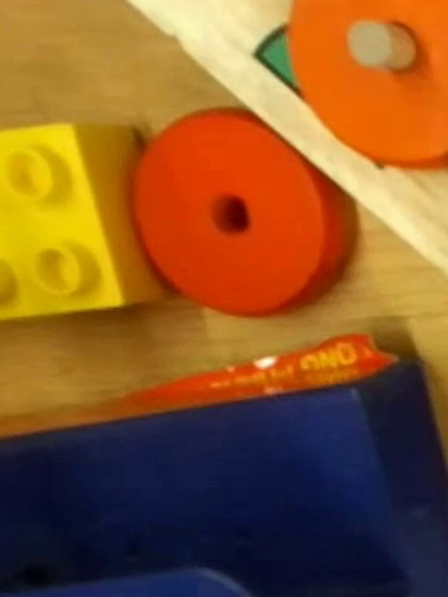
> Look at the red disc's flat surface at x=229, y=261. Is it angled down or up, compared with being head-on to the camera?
Down
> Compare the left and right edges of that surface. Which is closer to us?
Right
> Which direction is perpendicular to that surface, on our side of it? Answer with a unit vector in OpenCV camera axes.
[-0.43, 0.18, -0.89]
